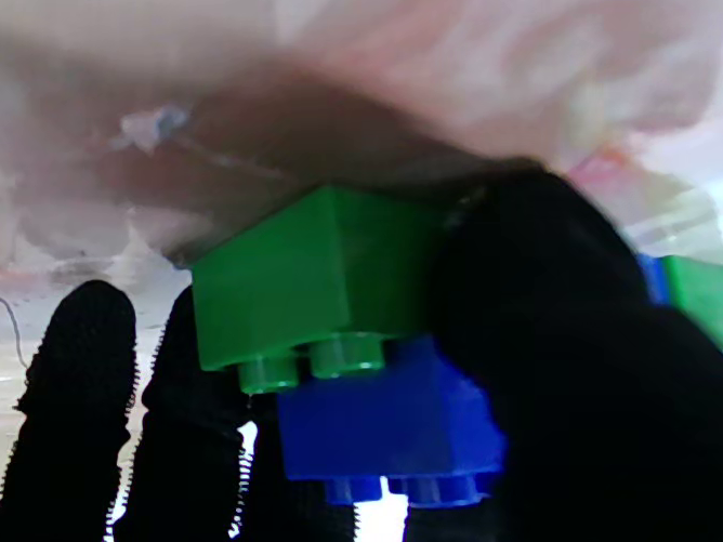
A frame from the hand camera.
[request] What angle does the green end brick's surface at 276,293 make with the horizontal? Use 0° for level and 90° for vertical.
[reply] 87 deg
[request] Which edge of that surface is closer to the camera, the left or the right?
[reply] right
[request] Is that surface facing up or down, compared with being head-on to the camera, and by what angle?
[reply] 5 deg up
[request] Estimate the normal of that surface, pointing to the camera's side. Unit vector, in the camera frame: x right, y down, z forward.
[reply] (-0.59, -0.09, -0.80)
